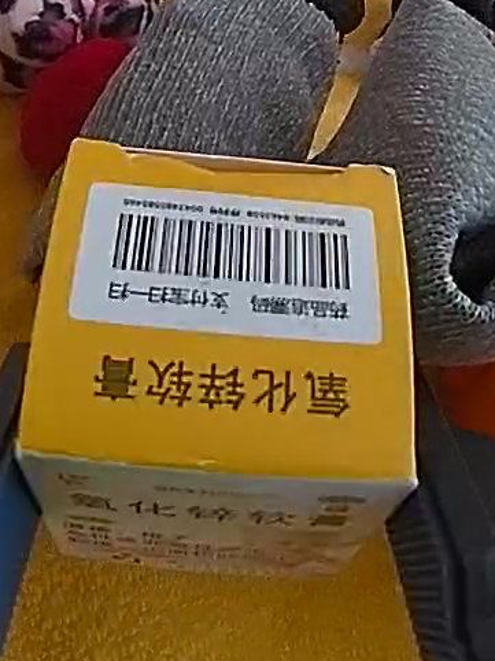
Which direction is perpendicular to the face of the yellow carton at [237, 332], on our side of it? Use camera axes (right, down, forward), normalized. [0.12, -0.37, -0.92]
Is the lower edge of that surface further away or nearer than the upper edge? nearer
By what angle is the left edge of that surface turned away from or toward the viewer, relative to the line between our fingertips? 4° toward
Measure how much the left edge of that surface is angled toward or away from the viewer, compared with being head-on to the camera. 7° toward
